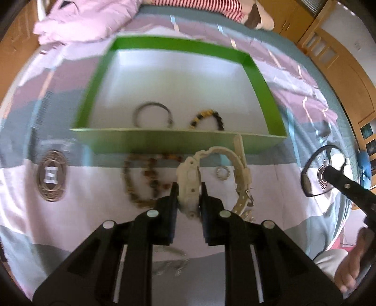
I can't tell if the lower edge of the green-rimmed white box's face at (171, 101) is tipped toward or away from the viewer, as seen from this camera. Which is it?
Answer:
toward
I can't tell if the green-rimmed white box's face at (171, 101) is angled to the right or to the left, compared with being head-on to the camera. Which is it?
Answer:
right
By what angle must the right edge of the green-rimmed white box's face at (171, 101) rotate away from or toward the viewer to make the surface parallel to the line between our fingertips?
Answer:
turn it 12° toward the viewer
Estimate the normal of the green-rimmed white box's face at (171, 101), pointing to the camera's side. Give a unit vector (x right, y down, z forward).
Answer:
(0.22, -0.33, -0.92)
